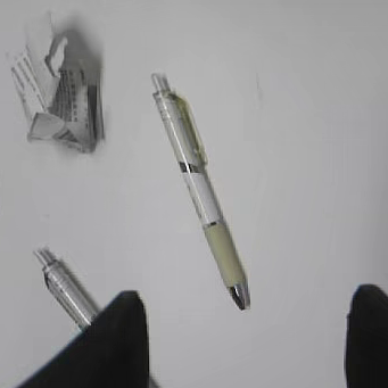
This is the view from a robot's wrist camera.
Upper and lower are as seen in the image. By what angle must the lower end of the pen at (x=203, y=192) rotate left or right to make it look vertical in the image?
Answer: Turn it 19 degrees left
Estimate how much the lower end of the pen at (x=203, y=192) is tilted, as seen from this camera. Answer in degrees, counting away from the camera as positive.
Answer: -3
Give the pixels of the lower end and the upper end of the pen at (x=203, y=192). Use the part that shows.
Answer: (x=244, y=309) and (x=160, y=71)
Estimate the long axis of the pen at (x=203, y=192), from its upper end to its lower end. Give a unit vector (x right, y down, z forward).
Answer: x=0.33, y=0.94, z=-0.05
